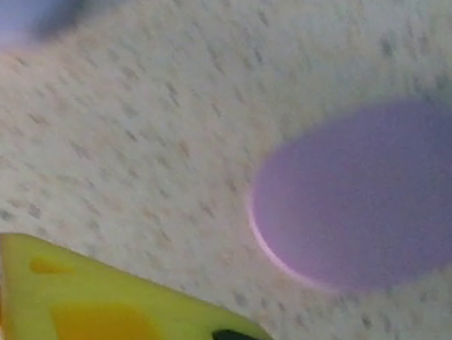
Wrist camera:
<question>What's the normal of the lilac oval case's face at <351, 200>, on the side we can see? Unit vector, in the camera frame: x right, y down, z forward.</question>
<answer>[0.00, -0.17, -0.99]</answer>
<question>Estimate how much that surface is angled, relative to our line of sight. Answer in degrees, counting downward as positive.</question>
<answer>-8</answer>
